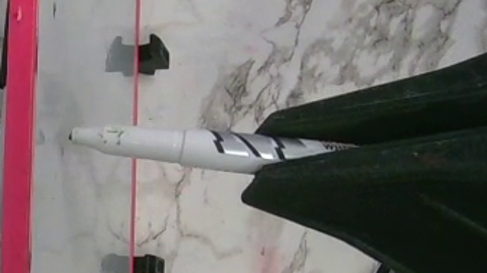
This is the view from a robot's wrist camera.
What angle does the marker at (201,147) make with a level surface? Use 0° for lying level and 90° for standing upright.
33°
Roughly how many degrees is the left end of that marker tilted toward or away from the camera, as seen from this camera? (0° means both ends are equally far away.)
0°
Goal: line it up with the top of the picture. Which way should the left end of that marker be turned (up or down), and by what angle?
turn it 4° down
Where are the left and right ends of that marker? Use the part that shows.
(68,138) and (349,157)
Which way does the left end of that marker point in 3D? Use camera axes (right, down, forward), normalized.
x=-0.99, y=-0.10, z=-0.06
